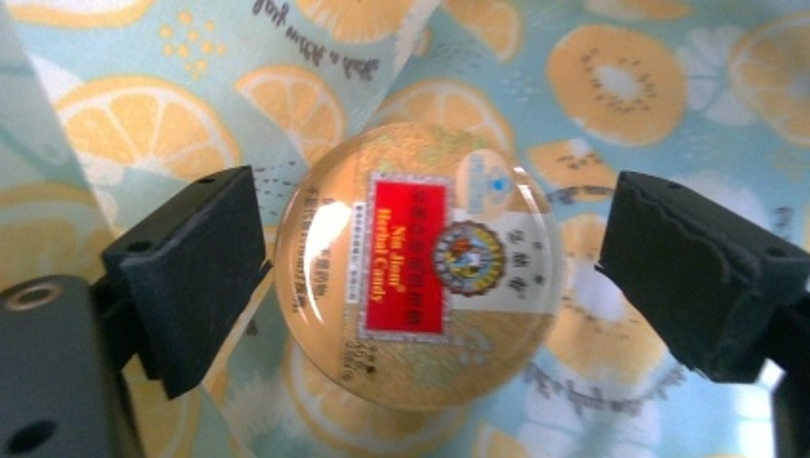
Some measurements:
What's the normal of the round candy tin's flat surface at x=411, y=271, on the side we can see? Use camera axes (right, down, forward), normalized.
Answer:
[0.07, -0.27, -0.96]
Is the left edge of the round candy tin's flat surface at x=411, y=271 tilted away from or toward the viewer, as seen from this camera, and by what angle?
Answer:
toward the viewer by 5°
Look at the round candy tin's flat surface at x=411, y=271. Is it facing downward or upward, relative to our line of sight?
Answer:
upward
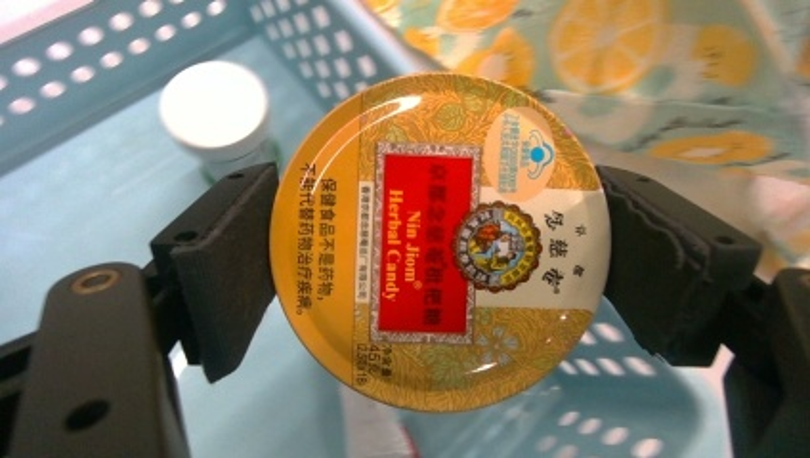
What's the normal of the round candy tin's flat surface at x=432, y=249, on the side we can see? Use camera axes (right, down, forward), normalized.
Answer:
[0.01, 0.03, -1.00]
